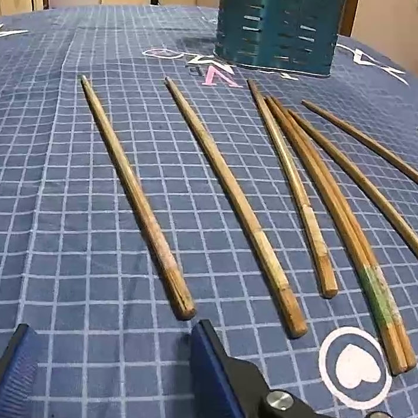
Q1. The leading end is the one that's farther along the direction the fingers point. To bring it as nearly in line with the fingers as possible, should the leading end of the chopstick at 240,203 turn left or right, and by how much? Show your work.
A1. Ends: upper 166,77; lower 301,336
Axis, lower to upper (right, down, forward): [-0.29, -0.66, 0.69]
Fingers: [-0.26, -0.17, 0.95]
Result: turn it right by 7 deg

